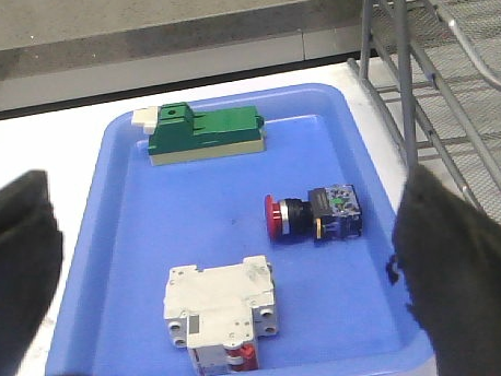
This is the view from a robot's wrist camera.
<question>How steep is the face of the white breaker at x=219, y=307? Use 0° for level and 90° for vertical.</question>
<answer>1 degree</answer>
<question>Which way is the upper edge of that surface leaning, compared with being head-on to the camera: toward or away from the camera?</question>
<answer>away from the camera</answer>
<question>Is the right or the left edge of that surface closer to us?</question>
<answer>the right edge</answer>
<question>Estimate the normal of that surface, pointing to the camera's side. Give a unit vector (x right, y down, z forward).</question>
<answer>(-0.12, -0.72, -0.69)</answer>
